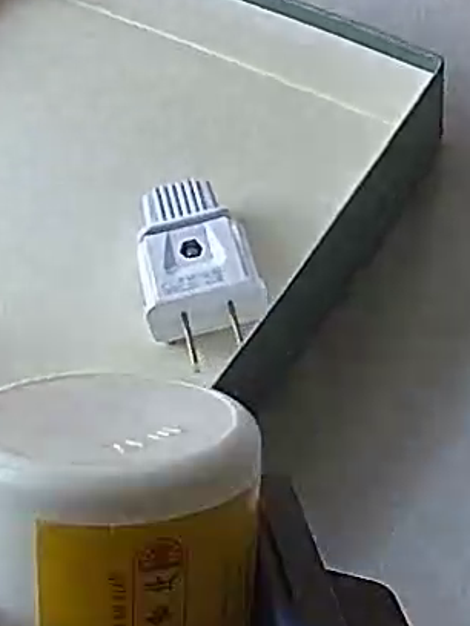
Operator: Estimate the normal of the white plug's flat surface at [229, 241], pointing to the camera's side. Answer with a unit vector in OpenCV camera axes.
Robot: x=-0.11, y=-0.54, z=-0.83
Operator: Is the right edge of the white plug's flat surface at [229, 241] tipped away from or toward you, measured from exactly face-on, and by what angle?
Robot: 9° toward
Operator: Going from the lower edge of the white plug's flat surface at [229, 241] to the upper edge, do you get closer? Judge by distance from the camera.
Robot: no
